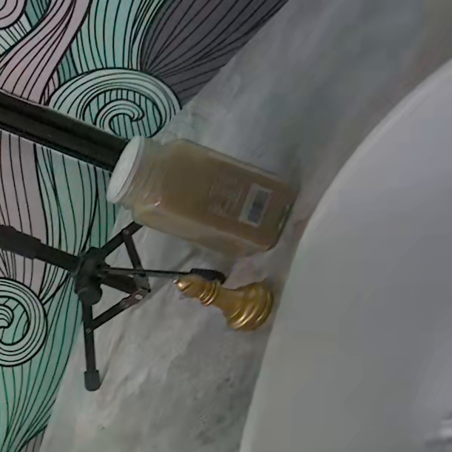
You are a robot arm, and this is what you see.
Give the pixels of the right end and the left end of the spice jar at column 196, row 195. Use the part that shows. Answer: column 283, row 231 and column 116, row 163
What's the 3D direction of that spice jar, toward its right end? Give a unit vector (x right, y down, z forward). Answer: x=0.87, y=0.44, z=0.23
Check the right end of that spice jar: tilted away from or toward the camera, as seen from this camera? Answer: Away.
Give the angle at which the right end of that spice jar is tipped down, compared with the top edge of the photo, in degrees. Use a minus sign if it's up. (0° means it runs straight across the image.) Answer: 22
